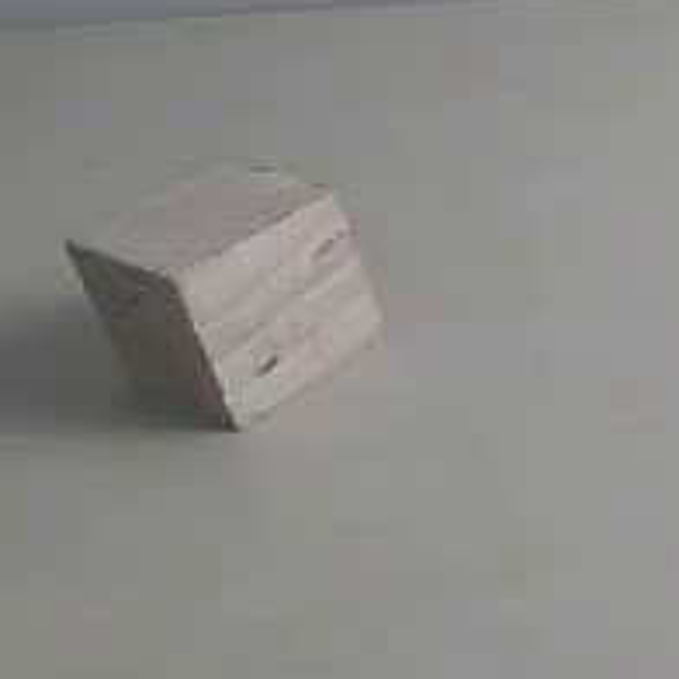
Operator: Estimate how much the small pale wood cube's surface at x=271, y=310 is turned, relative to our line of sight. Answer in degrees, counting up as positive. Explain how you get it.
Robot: Normal (right, down, forward): x=0.62, y=0.24, z=-0.75
Result: -16
